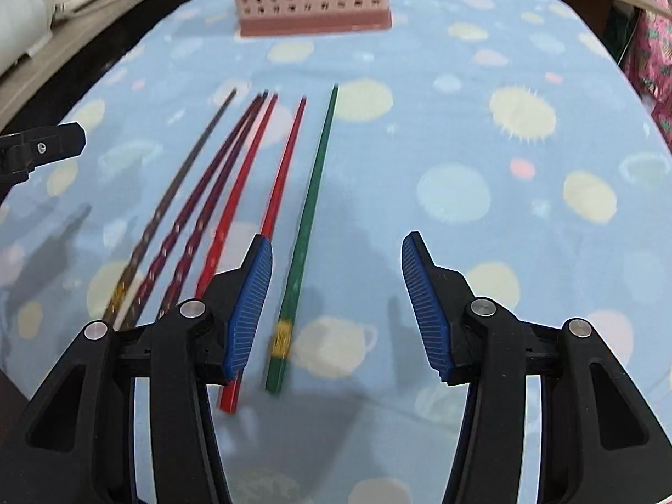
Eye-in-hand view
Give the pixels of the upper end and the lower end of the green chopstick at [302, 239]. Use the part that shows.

[336, 84] and [271, 393]

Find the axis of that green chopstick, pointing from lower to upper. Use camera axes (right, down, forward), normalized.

(0.13, -0.89, 0.44)

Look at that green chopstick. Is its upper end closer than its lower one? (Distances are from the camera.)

No.

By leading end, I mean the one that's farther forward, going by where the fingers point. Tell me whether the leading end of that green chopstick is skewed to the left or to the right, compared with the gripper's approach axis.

To the right.

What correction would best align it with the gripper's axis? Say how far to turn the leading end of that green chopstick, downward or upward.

Turn it 34 degrees downward.

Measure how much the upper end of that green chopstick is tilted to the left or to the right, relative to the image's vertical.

12 degrees to the right.

